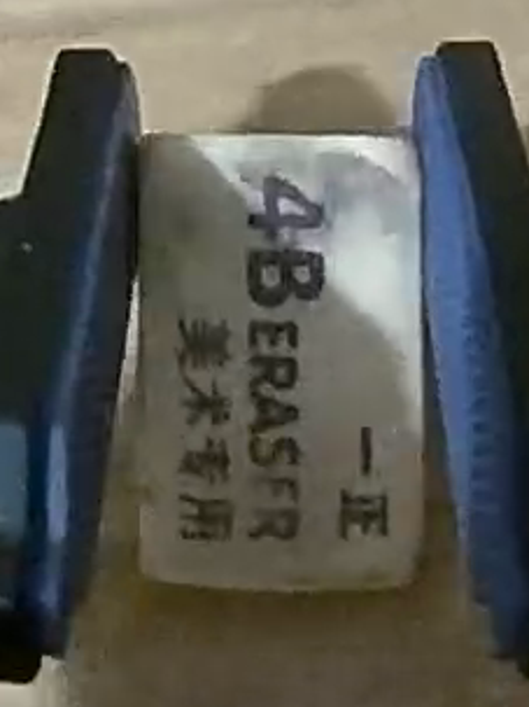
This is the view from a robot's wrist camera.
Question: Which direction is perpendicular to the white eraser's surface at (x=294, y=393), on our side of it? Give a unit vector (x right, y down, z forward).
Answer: x=0.09, y=0.11, z=-0.99

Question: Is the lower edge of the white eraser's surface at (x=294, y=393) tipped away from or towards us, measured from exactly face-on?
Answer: away

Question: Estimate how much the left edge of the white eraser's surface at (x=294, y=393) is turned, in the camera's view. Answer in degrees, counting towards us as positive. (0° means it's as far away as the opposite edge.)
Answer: 6

